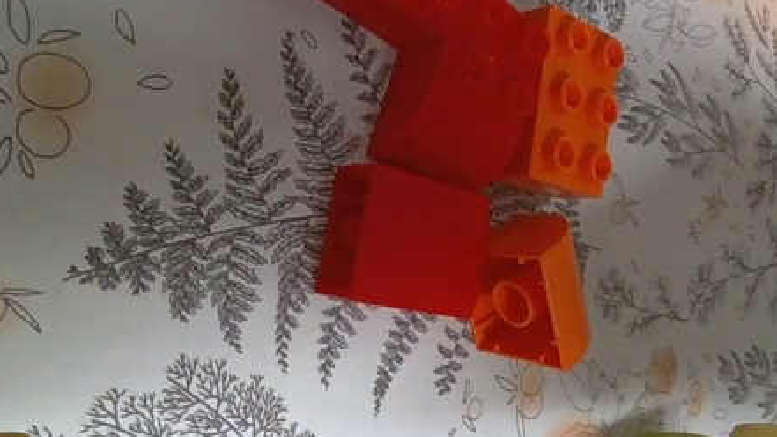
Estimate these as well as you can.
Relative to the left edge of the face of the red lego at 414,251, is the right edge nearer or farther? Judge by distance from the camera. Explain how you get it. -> Normal (right, down, forward): x=0.60, y=0.03, z=-0.80
Result: farther
